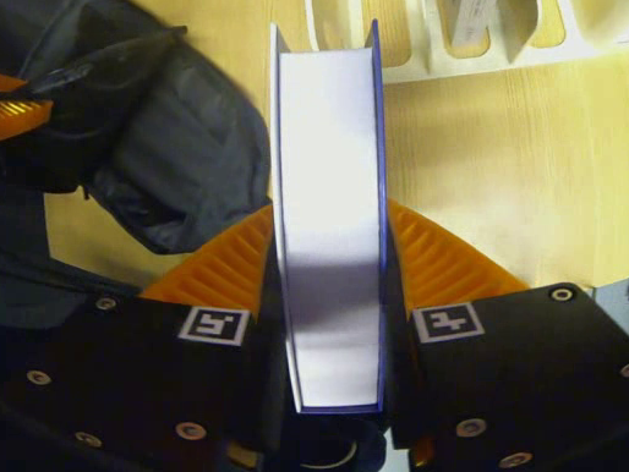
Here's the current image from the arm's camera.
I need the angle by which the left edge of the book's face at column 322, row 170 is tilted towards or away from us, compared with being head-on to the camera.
Away by 5°

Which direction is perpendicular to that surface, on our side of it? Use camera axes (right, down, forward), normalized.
x=-0.11, y=0.26, z=-0.96

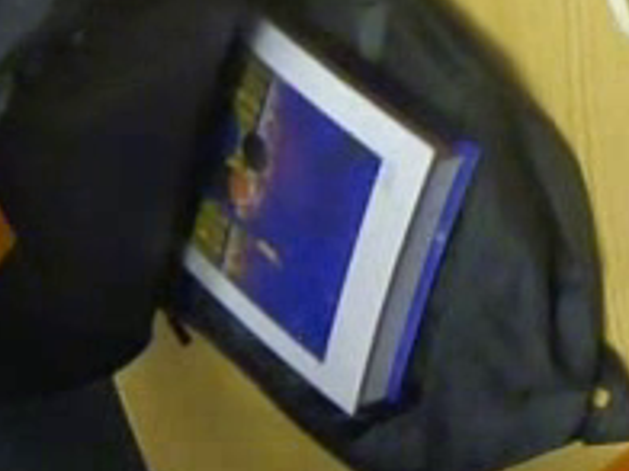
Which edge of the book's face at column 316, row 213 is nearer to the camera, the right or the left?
Right

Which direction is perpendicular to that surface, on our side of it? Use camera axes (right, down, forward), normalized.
x=-0.74, y=0.19, z=-0.65

